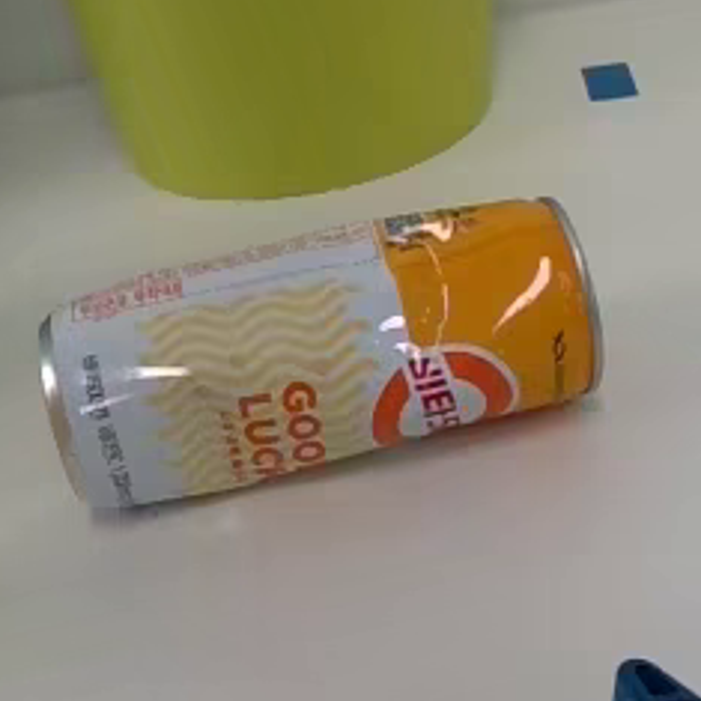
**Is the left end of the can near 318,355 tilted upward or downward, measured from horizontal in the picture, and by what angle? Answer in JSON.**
{"direction": "down", "degrees": 12}

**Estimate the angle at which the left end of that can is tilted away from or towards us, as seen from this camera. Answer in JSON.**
{"direction": "towards", "degrees": 4}

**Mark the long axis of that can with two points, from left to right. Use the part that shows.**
48,415 and 593,295

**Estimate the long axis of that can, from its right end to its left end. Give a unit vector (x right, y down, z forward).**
x=-0.97, y=0.21, z=-0.10

